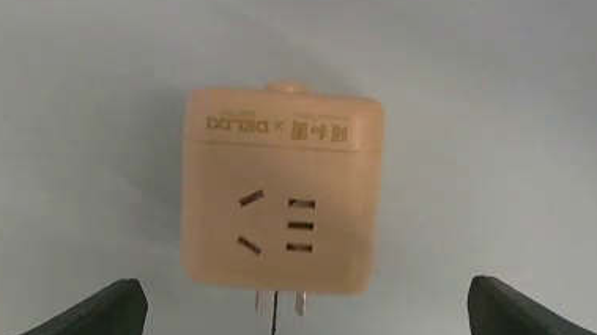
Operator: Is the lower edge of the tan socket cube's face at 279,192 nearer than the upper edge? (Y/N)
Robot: N
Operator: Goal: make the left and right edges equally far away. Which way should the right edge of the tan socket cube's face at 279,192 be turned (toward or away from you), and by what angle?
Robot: Turn it away from me by 5°.
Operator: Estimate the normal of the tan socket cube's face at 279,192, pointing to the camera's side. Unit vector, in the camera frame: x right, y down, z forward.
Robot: (-0.05, 0.10, -0.99)
